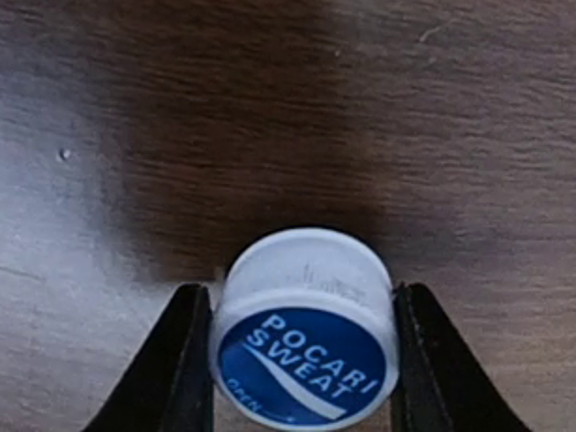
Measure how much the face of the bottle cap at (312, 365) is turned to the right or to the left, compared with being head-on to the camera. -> 0 degrees
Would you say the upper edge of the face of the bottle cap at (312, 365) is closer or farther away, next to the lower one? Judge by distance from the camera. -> Closer
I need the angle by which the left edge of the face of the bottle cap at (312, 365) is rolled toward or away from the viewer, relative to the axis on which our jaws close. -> Away by 1 degree
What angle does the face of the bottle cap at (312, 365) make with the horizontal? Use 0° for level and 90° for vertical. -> 9 degrees
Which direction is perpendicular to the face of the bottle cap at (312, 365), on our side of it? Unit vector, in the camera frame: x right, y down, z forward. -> [-0.04, 0.45, -0.89]
